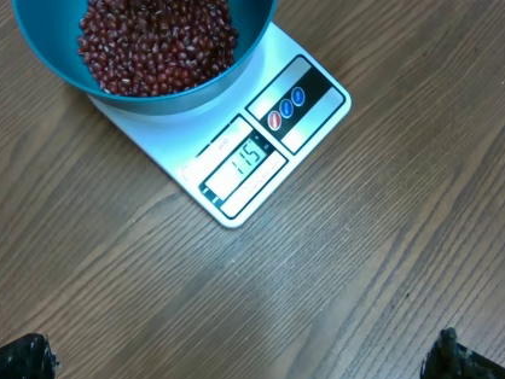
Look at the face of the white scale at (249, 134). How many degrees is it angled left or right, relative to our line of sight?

right by 6°

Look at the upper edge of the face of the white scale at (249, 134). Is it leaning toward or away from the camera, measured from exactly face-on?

away from the camera

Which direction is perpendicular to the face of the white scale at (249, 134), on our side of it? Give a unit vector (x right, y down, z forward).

x=0.11, y=-0.15, z=-0.98

